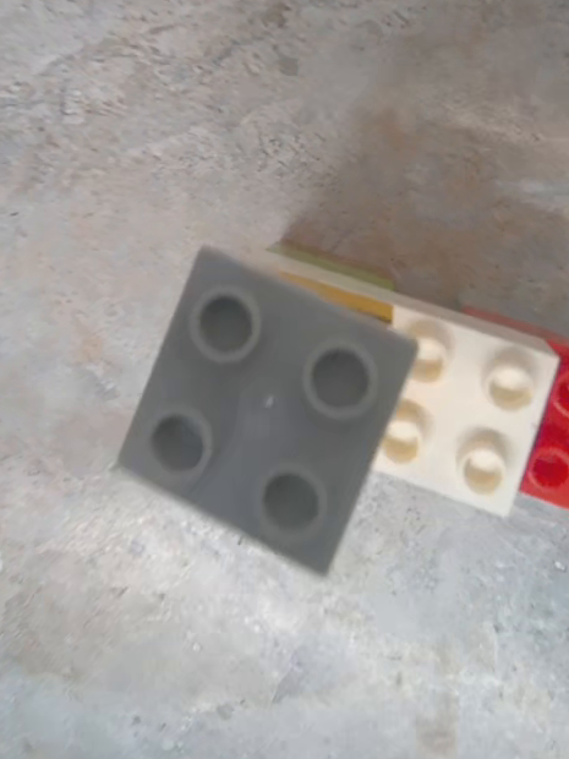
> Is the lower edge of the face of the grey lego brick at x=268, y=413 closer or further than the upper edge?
further
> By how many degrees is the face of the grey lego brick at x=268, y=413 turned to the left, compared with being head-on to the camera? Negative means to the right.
8
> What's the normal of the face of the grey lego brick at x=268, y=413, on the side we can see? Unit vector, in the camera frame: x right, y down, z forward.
[-0.12, 0.21, -0.97]
